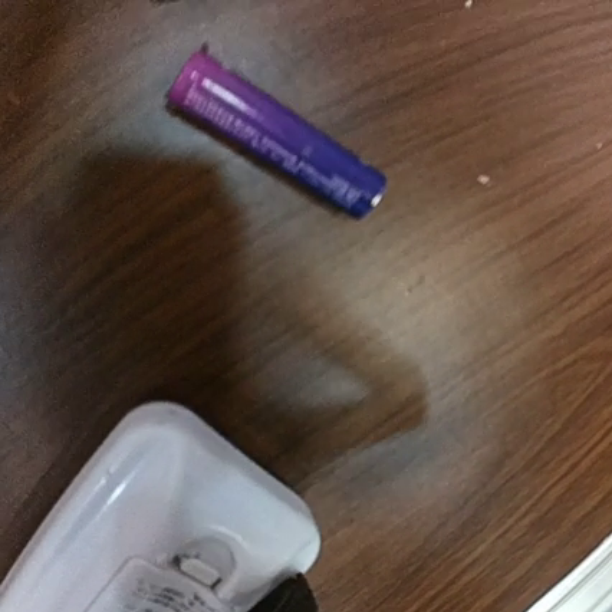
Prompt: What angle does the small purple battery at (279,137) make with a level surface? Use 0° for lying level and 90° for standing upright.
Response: 1 degree

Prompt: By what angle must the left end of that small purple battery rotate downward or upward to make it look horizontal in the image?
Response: turn it 32 degrees down

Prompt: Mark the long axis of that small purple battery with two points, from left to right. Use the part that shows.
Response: (177,75) and (379,202)

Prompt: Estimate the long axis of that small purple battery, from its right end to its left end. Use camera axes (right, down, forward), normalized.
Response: [-0.85, -0.43, -0.30]

